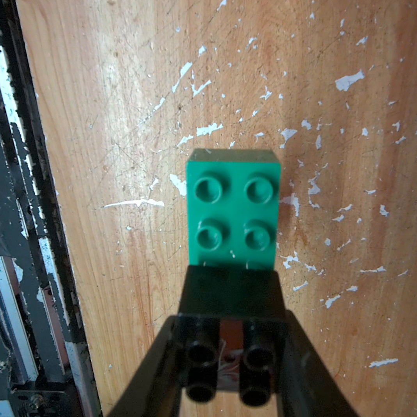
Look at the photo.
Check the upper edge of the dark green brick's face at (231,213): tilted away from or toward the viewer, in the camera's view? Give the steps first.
Normal (right, down, forward): x=-0.12, y=0.33, z=-0.94
Result: toward

